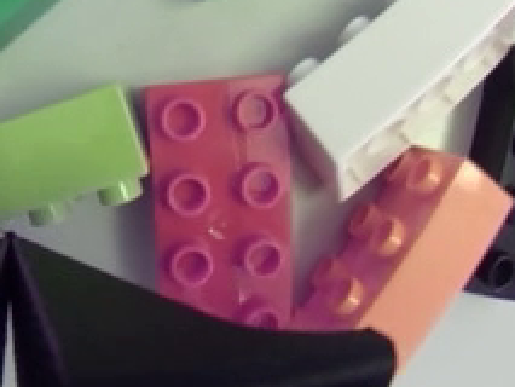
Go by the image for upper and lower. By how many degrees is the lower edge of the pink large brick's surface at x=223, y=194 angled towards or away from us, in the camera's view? Away from us by 11°.
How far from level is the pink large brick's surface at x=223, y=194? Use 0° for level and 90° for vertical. 1°.
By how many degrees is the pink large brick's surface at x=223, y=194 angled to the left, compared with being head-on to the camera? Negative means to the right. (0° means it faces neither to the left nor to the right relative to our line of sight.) -5
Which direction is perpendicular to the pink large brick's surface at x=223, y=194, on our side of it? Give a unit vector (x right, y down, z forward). [0.15, 0.18, -0.97]
